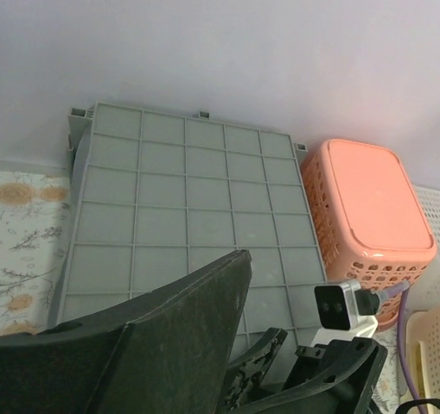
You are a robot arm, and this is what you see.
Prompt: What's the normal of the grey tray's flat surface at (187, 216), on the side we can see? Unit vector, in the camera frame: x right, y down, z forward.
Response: [0.18, -0.60, -0.78]

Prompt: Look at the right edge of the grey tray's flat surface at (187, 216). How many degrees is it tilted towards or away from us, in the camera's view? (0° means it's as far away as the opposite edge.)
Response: 9° away

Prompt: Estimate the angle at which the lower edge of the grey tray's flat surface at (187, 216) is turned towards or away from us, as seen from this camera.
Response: 36° towards

